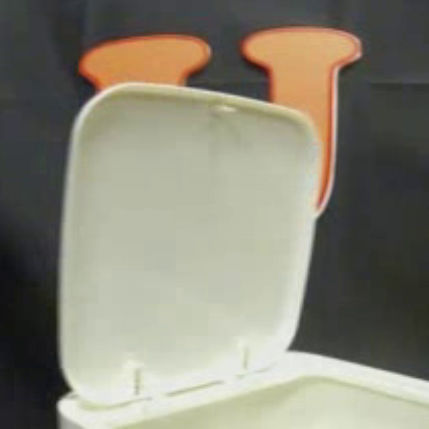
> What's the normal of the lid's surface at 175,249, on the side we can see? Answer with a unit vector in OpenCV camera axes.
(0.72, 0.12, -0.69)
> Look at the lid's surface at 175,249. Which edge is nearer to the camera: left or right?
The left edge
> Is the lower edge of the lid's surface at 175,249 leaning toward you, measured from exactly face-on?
Nope
